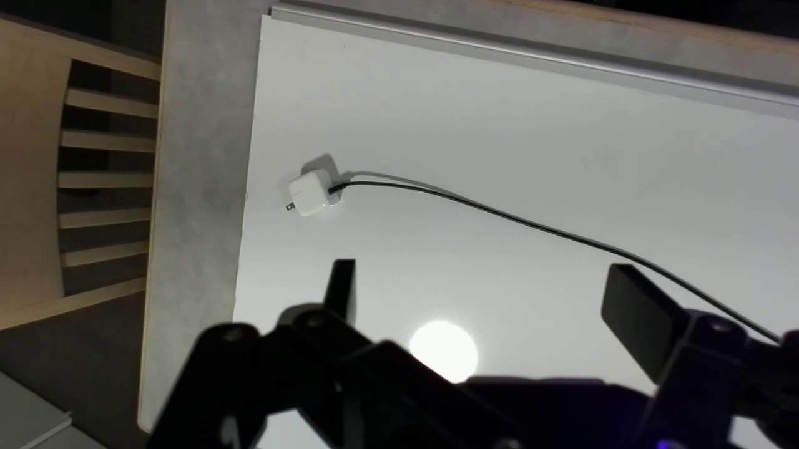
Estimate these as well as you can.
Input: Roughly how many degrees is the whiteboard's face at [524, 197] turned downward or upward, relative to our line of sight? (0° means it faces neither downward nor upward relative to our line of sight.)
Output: 9 deg down
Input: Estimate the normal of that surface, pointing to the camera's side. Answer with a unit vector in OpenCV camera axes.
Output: (-0.37, 0.21, -0.91)
